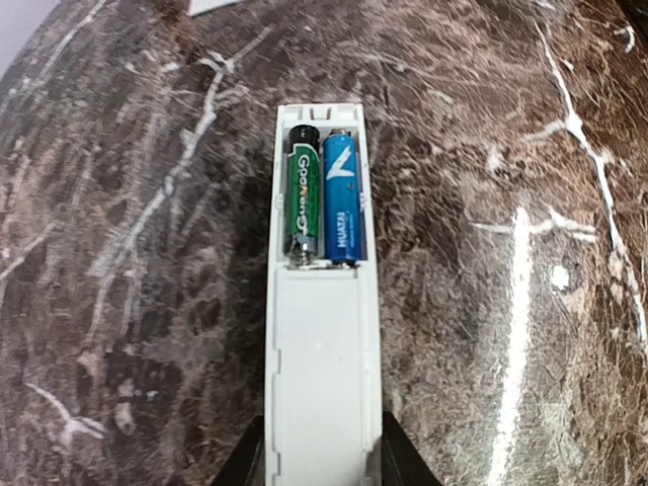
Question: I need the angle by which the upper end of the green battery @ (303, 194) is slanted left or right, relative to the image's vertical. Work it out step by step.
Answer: Ends: upper (305, 125); lower (301, 263)
Result: Right by 2 degrees

